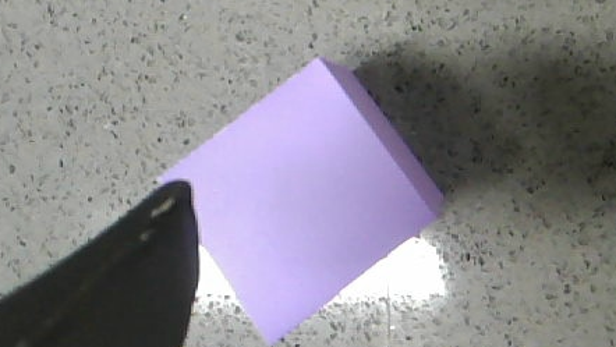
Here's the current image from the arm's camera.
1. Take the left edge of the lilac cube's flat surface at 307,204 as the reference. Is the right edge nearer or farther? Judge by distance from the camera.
nearer
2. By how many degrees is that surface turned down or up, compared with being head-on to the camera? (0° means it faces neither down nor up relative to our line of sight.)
down by 7°
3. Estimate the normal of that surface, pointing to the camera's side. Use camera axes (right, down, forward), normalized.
[-0.21, 0.07, -0.97]
